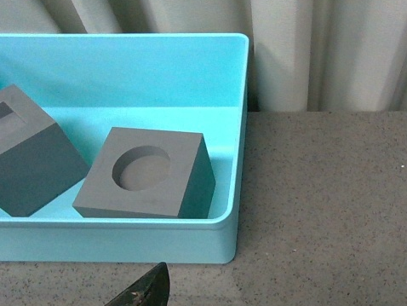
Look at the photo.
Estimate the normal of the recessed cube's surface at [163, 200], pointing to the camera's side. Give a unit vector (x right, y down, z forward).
[-0.16, -0.65, -0.74]
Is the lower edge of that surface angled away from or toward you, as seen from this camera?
Toward me.
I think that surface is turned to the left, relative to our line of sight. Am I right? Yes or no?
Yes.
